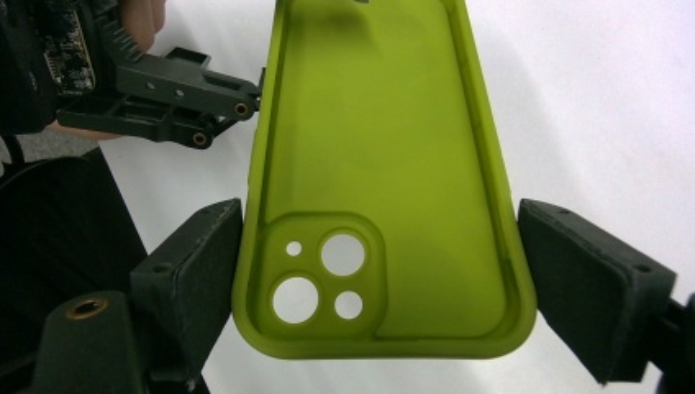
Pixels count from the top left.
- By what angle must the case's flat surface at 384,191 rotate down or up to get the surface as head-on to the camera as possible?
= Turn it 26° down.
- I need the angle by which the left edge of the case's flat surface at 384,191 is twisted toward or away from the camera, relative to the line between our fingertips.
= 0°.
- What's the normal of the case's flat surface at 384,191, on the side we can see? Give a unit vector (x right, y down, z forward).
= [0.02, -0.42, -0.91]
